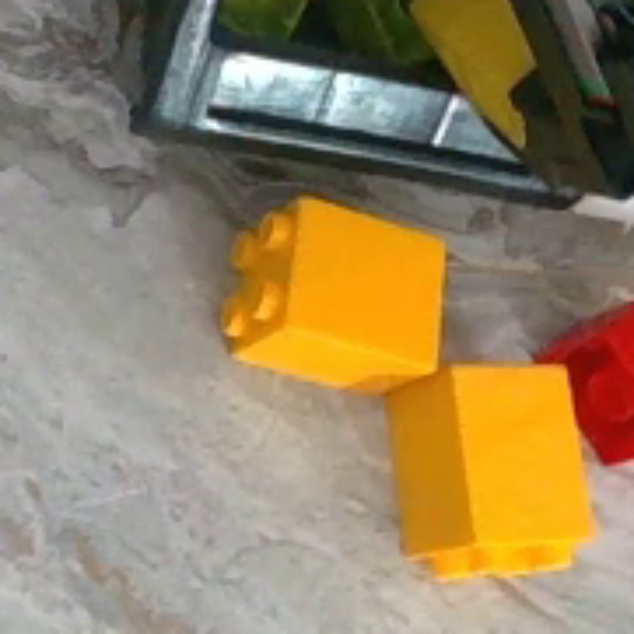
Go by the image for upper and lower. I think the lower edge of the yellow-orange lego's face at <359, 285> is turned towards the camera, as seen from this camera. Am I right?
yes

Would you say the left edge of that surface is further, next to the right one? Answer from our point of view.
no

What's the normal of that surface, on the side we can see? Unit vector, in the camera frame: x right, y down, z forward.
(0.43, -0.22, -0.88)

